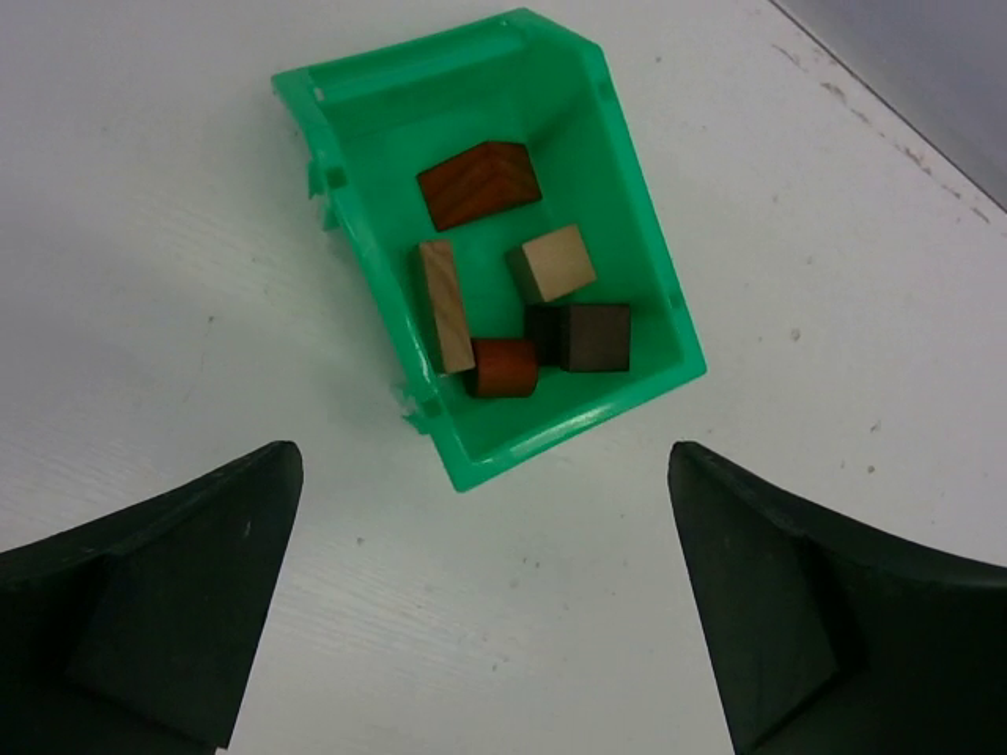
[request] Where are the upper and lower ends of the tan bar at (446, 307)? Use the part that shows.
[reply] (433, 240) and (460, 372)
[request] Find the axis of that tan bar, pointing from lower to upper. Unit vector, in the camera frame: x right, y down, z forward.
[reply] x=-0.20, y=-0.98, z=-0.04
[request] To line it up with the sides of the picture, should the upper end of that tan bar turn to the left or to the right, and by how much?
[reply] turn it 11 degrees to the right
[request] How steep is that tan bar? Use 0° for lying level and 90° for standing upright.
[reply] 3 degrees
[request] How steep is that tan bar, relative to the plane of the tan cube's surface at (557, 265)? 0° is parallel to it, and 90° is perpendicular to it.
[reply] 3 degrees
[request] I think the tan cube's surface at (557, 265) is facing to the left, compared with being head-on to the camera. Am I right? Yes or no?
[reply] no
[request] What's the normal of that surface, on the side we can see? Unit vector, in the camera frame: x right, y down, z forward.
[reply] x=0.28, y=0.04, z=-0.96
